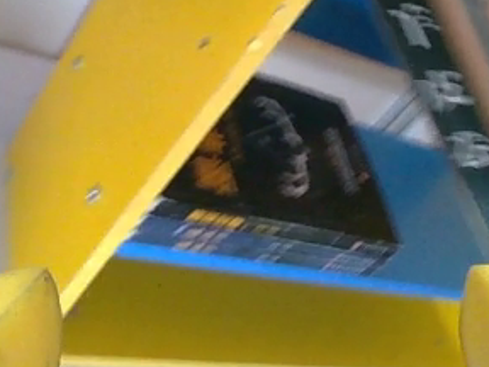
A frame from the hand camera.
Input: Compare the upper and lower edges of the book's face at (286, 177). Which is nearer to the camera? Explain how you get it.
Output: Normal (right, down, forward): x=0.56, y=-0.56, z=-0.61
Result: Lower.
